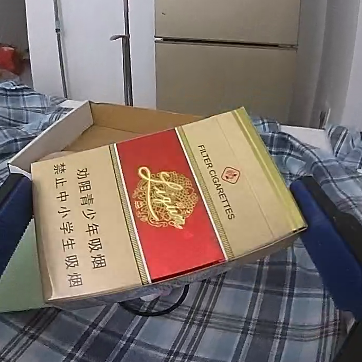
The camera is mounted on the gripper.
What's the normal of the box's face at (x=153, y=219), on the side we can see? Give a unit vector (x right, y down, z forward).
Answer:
x=-0.04, y=-0.43, z=-0.90
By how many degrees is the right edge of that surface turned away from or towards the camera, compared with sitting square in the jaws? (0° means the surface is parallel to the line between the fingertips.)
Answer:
Towards by 6°.
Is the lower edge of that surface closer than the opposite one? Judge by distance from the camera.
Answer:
Yep.
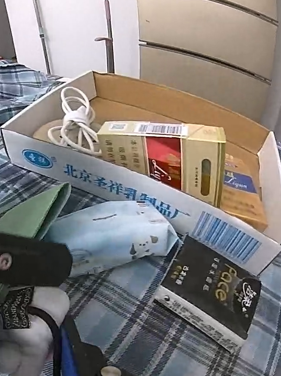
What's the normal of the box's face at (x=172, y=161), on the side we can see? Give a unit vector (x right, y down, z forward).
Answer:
x=-0.23, y=0.56, z=-0.79
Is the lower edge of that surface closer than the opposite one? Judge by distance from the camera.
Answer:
Nope.
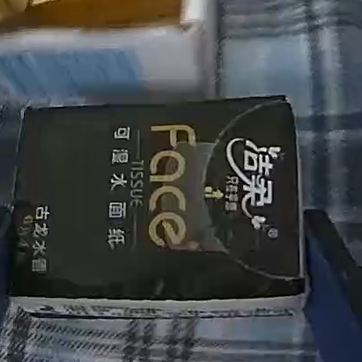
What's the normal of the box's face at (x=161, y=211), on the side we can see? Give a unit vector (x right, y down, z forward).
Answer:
x=-0.11, y=-0.31, z=-0.94
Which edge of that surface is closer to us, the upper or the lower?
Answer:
Lower.
